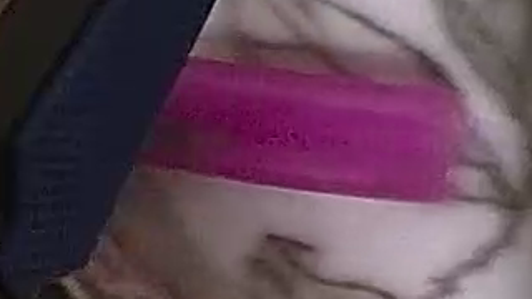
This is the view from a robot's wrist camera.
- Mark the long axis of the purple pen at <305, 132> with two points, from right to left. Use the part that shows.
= <464, 147> and <147, 109>
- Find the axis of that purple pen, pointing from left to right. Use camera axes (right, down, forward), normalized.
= (0.97, 0.10, -0.21)
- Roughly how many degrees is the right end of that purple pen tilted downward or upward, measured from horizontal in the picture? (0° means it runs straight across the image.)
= Down by 7°
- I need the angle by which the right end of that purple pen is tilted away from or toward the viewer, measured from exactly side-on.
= Toward by 10°
